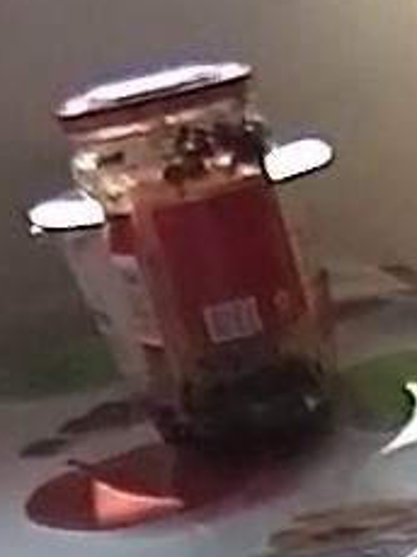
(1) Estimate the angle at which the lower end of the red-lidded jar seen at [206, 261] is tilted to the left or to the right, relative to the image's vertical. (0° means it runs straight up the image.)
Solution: 18 degrees to the right
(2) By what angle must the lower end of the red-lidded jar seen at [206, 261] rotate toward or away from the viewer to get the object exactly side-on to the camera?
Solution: turn it 11 degrees toward the viewer
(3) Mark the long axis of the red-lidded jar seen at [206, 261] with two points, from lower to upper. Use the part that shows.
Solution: [264, 452] and [143, 73]
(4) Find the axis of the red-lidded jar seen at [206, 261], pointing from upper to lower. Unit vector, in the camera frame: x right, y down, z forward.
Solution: [0.26, 0.94, 0.20]
